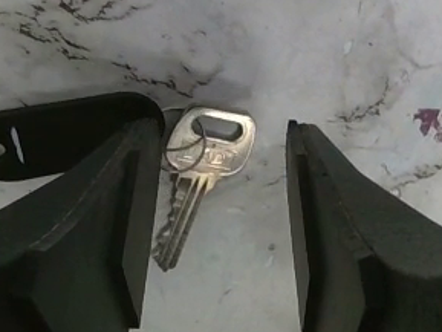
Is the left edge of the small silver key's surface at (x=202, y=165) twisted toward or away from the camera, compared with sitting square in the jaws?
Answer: toward the camera
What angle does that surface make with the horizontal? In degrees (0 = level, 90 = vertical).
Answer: 2 degrees
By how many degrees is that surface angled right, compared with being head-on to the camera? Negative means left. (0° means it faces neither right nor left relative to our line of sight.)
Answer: 13
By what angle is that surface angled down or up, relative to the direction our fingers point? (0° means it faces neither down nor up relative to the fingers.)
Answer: up by 33 degrees
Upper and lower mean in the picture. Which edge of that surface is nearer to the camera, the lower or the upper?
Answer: the upper edge
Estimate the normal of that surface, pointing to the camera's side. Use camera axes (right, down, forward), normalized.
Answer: (0.23, 0.45, -0.86)
